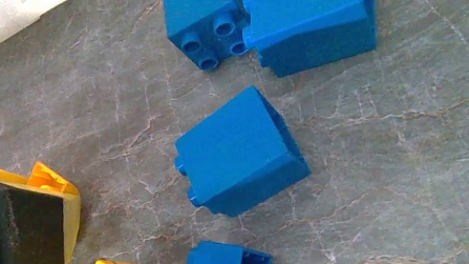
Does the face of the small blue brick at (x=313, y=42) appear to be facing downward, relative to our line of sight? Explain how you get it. Normal (right, down, forward): [0.03, 0.92, -0.38]
Result: yes
